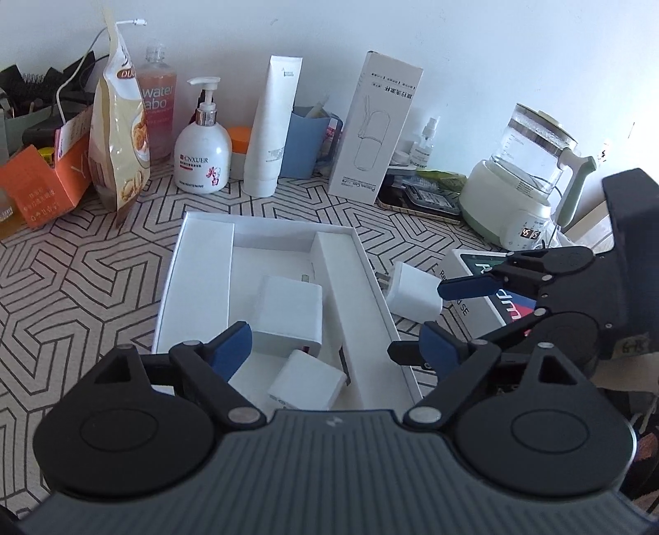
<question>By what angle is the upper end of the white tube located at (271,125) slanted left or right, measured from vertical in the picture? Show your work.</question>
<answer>Ends: upper (288,55); lower (257,197)
Result: right by 12°</answer>
